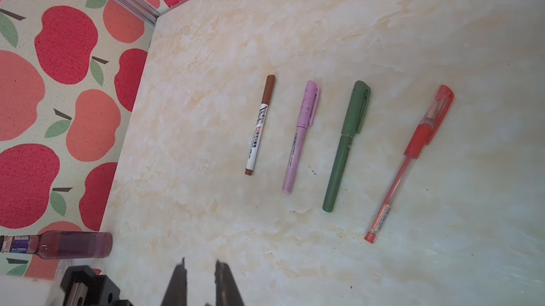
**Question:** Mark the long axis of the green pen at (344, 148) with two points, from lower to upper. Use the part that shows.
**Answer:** (326, 211) and (364, 81)

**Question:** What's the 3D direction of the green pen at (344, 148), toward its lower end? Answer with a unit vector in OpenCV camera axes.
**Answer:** [-0.30, 0.95, -0.06]

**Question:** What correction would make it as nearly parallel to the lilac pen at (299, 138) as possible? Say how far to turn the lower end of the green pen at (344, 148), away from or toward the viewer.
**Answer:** turn it toward the viewer by 1°

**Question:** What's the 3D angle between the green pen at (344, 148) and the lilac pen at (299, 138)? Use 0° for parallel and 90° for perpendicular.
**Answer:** 2°

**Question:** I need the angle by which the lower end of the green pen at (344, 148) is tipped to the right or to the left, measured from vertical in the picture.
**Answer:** left by 16°

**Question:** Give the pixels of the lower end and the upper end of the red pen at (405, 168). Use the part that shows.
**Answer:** (367, 241) and (449, 86)

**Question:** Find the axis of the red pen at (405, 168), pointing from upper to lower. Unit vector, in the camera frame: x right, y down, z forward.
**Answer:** [-0.44, 0.90, 0.02]

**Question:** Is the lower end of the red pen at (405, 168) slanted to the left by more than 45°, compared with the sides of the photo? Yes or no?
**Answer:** no

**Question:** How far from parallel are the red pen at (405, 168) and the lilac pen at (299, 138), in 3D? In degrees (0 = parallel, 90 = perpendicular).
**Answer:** 12°

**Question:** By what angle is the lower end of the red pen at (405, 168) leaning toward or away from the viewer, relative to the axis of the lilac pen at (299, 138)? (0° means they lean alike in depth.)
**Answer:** away by 2°

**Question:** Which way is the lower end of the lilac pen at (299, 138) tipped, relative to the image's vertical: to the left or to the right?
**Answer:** left

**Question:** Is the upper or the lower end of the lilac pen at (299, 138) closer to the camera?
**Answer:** lower

